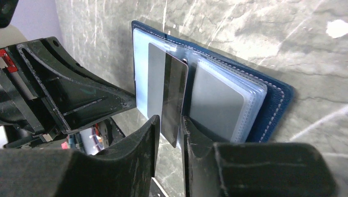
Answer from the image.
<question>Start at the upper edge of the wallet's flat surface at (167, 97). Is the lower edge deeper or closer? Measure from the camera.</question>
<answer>Deeper</answer>
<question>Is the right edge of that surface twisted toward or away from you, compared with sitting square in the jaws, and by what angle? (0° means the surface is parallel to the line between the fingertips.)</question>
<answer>49 degrees toward me</answer>
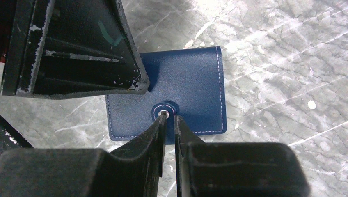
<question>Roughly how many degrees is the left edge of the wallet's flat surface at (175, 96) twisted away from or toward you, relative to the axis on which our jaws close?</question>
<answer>5 degrees away from me</answer>
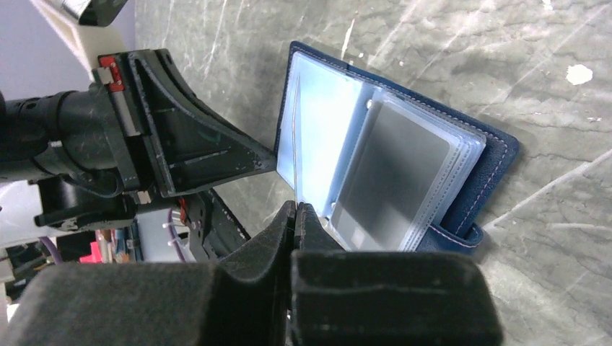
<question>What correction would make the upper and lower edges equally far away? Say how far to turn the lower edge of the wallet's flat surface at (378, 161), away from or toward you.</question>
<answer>Turn it 6 degrees toward me</answer>
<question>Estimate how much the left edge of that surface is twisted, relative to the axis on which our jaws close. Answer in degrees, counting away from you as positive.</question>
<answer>51</answer>
